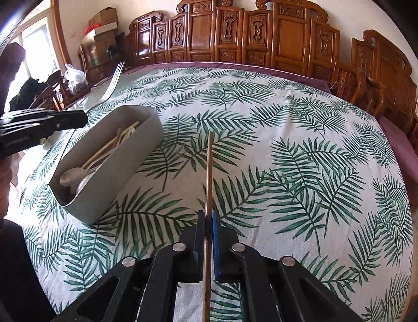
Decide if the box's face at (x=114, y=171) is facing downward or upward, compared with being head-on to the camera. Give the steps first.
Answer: Normal (right, down, forward): (0.90, 0.28, -0.34)
Result: down
